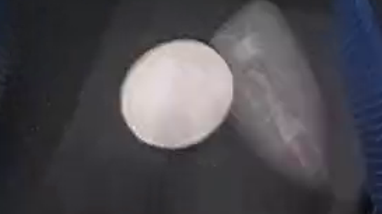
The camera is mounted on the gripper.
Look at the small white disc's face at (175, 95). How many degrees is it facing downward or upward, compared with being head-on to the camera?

20 deg up.

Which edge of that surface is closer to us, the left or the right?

Right.

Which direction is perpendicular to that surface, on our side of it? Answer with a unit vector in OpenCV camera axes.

x=-0.33, y=-0.31, z=-0.89

